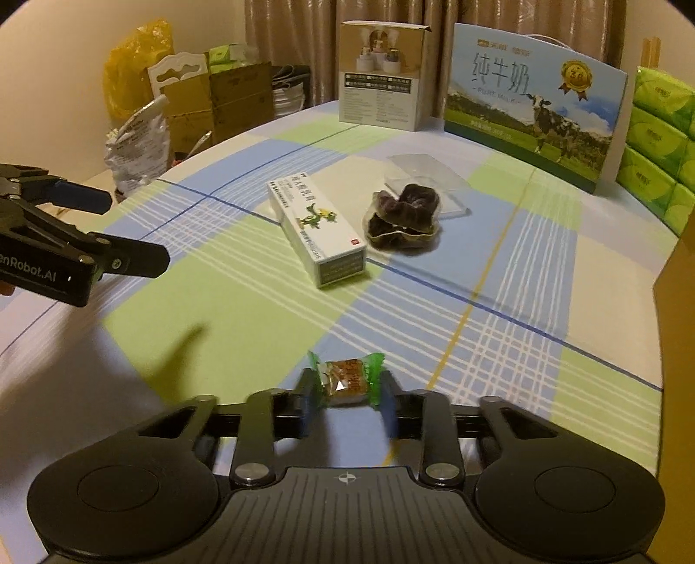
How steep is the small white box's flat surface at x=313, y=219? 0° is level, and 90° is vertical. 4°
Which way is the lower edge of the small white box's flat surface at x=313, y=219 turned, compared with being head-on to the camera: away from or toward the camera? Toward
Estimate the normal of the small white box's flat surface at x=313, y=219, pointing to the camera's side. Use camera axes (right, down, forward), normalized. (-0.03, -0.68, -0.73)
